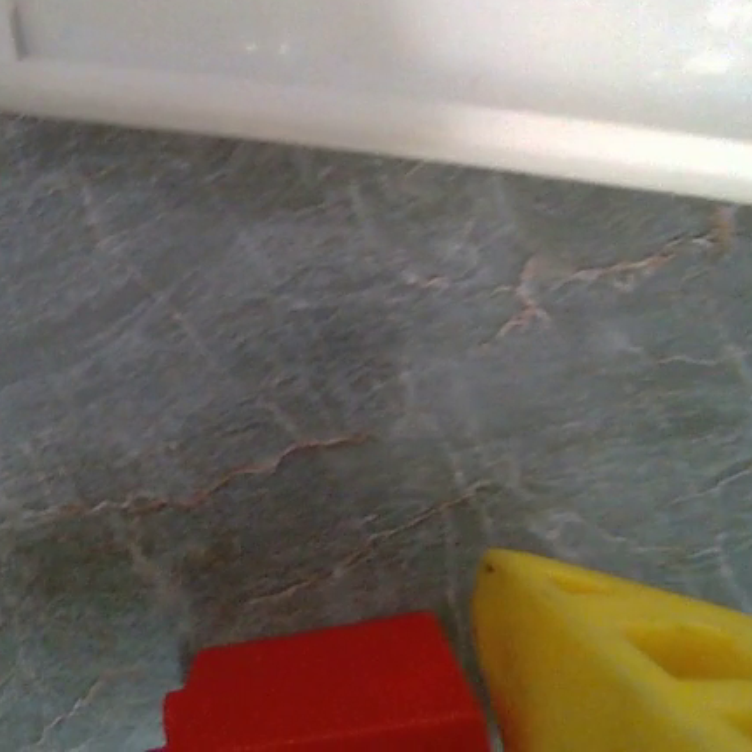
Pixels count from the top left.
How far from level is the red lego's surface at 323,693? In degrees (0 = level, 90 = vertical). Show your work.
Normal (right, down, forward): x=-0.20, y=-0.97, z=-0.15
Up: x=0.11, y=0.03, z=-0.99
Result: 85°
